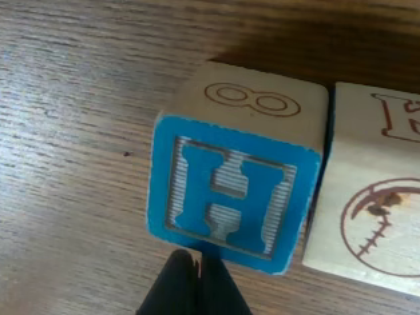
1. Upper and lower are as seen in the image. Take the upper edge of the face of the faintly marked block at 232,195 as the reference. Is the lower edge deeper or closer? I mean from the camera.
Deeper.
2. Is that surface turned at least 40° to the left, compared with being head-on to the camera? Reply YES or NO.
NO
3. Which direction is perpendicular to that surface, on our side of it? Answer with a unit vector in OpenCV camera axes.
(-0.27, 0.48, -0.84)
